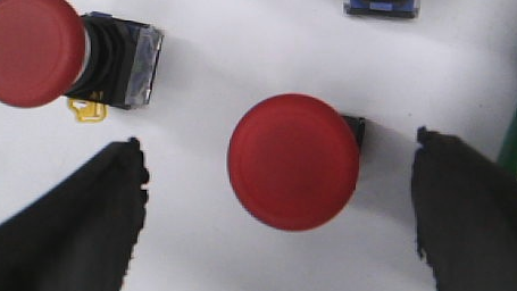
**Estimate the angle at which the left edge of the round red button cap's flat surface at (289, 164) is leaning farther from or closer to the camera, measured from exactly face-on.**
farther by 8 deg

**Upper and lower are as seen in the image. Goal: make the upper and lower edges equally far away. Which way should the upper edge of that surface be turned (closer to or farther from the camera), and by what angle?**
turn it farther from the camera by 4 deg

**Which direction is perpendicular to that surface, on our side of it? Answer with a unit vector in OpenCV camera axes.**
[-0.19, 0.04, -0.98]

